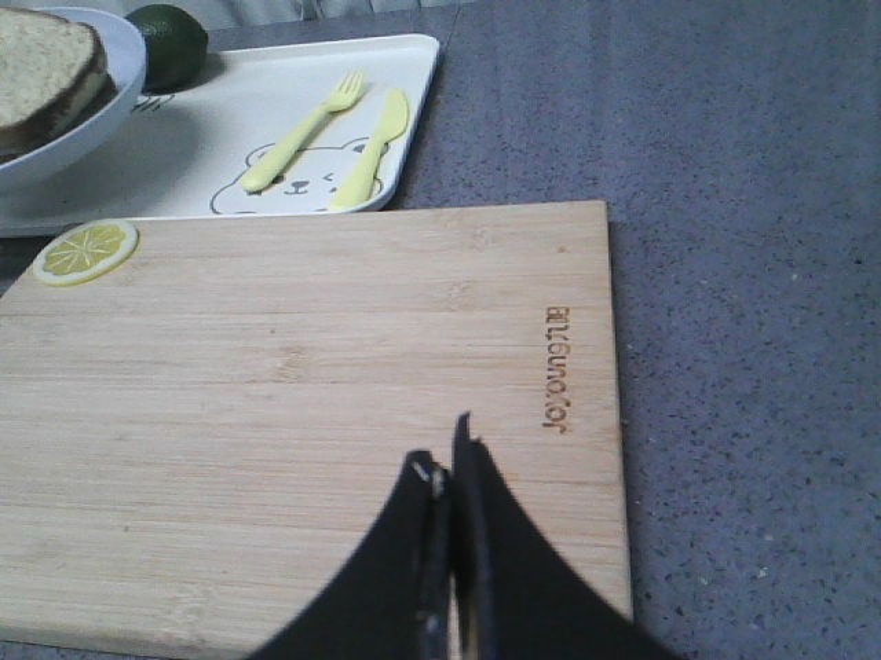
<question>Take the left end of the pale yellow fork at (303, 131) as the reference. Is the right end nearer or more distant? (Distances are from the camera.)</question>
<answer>more distant</answer>
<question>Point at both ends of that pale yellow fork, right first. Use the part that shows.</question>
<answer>(363, 74) and (244, 188)</answer>
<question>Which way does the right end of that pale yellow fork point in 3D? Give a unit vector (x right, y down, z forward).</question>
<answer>[0.37, -0.67, 0.64]</answer>
